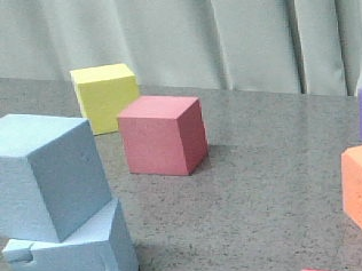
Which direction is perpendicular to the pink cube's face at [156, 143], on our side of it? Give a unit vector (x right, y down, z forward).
(-0.35, 0.39, -0.85)
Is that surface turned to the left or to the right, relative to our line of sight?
left
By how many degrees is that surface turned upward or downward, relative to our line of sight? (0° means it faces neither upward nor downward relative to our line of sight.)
down by 26°
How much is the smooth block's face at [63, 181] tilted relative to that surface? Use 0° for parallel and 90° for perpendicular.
84°
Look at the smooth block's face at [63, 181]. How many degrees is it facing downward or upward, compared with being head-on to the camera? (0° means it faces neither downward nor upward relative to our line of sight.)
down by 1°
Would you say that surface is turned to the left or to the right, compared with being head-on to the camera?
right
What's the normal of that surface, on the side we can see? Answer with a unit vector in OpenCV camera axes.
(0.88, 0.00, -0.48)
